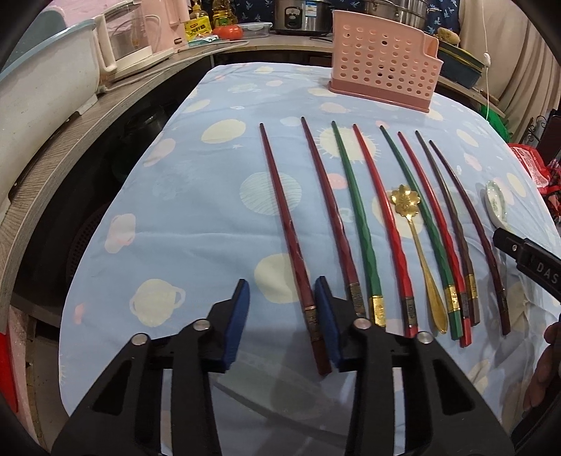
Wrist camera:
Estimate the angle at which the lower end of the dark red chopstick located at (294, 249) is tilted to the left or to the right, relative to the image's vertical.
14° right.
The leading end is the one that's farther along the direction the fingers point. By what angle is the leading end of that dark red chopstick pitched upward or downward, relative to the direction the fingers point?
40° up.
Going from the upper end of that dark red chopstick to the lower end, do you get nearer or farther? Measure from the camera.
Nearer.
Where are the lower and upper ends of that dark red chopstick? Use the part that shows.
(325, 375) and (260, 123)
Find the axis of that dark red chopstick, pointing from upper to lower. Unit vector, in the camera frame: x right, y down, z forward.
x=0.19, y=0.81, z=-0.56
